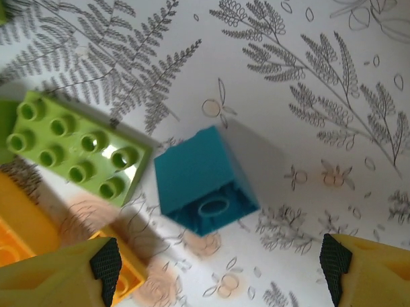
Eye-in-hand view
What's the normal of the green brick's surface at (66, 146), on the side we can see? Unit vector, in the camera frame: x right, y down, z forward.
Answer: x=-0.13, y=0.12, z=-0.98
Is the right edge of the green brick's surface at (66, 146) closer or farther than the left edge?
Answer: closer
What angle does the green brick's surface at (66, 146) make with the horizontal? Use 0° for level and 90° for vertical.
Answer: 3°
